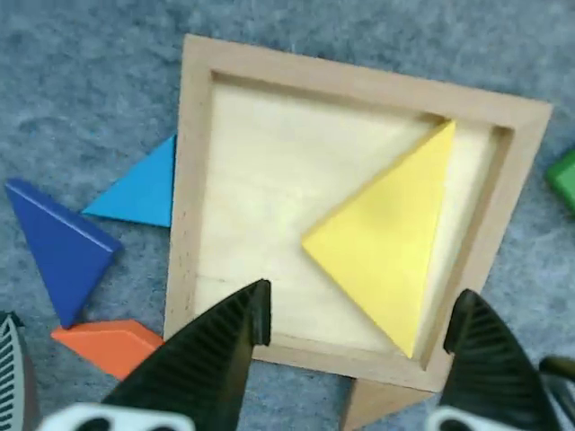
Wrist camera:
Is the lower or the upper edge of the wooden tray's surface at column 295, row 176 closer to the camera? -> The upper edge
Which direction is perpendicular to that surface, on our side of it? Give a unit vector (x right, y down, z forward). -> (-0.07, 0.36, -0.93)
